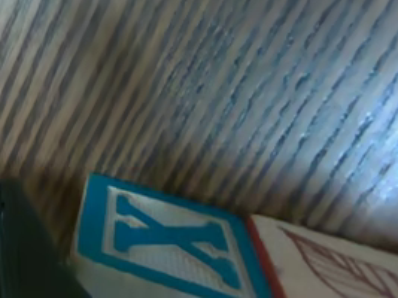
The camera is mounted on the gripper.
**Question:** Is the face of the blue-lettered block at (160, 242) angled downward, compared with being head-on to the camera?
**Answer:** No.

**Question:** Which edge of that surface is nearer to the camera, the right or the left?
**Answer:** Left.

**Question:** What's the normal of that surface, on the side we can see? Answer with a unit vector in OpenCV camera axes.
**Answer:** [0.25, -0.88, -0.40]

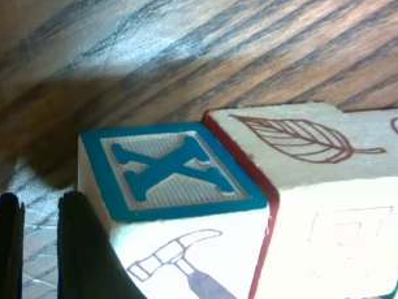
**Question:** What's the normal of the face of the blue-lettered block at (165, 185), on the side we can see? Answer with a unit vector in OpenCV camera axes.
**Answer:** [0.18, -0.81, -0.56]

